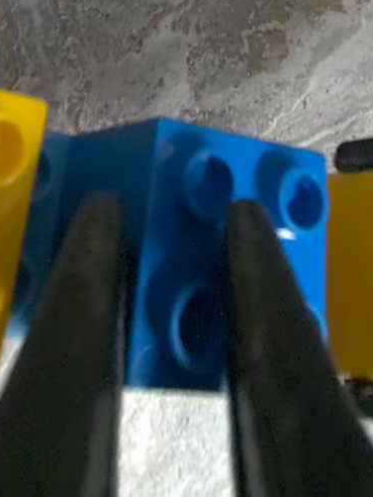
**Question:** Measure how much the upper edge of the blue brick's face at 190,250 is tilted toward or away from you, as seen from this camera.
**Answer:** 0 degrees

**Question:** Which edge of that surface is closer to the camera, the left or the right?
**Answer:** Left

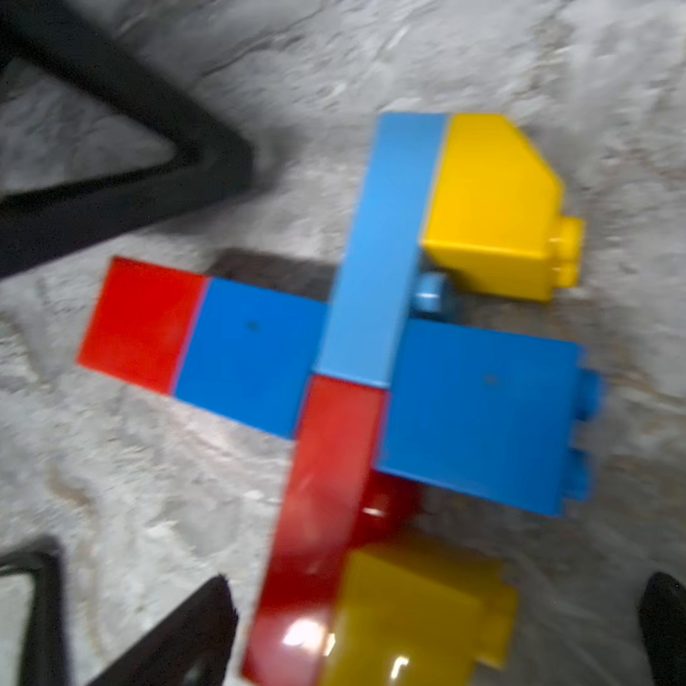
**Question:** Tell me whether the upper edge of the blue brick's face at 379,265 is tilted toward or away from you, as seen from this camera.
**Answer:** Away

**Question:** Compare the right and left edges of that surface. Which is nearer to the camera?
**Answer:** Right

